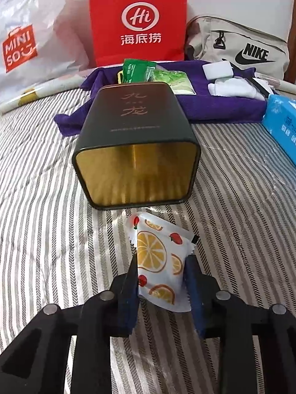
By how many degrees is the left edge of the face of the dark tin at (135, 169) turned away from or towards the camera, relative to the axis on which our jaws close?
8° towards the camera

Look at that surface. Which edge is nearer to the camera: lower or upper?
The upper edge

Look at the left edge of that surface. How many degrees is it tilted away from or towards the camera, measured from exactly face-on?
3° towards the camera

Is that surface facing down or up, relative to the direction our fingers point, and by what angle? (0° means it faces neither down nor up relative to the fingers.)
42° down

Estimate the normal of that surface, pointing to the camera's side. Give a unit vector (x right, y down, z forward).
(0.08, 0.78, -0.61)

